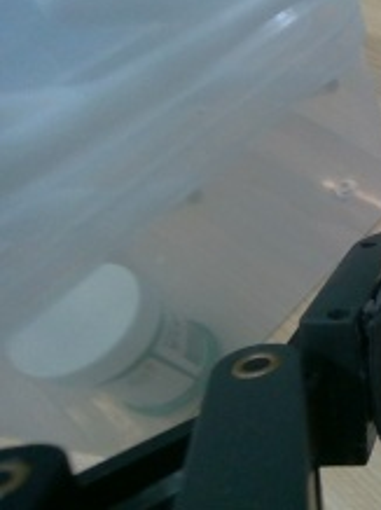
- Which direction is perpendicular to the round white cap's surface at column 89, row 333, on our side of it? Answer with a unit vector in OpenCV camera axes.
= [0.56, 0.51, -0.65]
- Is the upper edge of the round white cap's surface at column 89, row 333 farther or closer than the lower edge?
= Closer.
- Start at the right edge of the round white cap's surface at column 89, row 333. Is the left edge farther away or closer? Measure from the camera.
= Closer.
